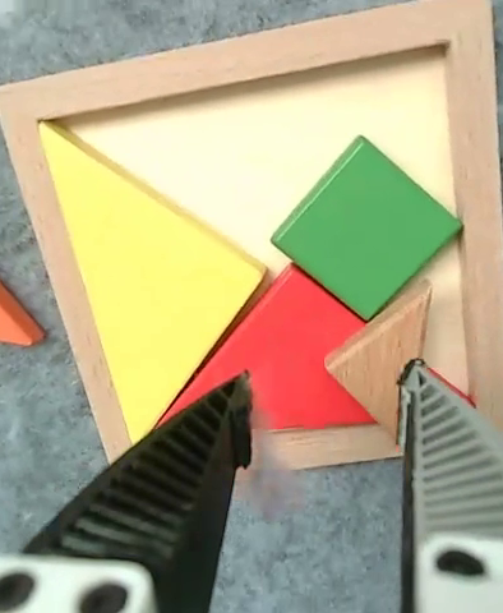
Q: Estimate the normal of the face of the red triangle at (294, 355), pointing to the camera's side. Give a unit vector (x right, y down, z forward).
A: [-0.07, 0.34, -0.94]
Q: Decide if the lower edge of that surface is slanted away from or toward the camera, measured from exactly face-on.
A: Away.
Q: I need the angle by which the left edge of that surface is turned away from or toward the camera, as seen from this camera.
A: 0°.
